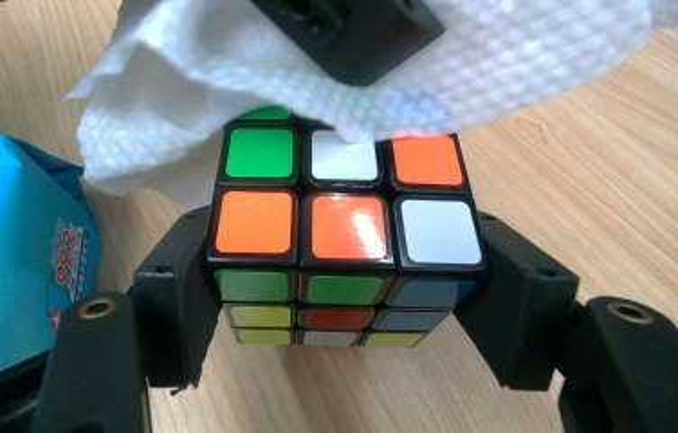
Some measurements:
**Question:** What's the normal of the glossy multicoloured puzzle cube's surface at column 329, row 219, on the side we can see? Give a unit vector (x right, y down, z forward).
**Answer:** (0.13, -0.51, -0.85)

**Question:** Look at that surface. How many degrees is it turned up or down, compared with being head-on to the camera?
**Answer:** 30° up

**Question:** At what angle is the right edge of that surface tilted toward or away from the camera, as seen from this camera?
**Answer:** 7° away from the camera

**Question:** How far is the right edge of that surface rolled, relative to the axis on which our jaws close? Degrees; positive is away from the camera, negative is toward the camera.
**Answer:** 2

